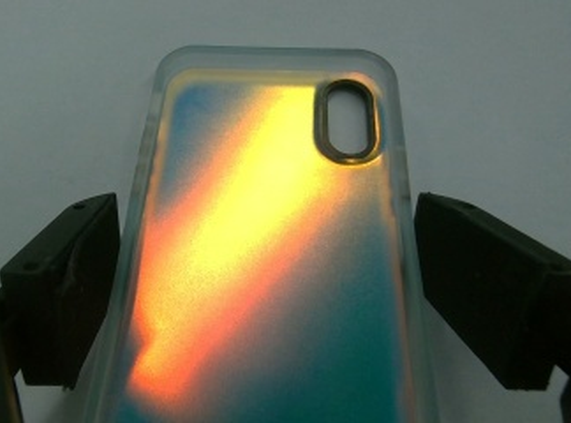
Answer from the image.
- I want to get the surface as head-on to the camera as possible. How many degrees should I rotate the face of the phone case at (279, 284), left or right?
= turn it 4° left
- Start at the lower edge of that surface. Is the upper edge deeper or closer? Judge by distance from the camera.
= deeper
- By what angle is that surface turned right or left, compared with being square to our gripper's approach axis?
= 4° left
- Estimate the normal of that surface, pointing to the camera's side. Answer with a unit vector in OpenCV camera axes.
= (0.08, -0.38, -0.92)
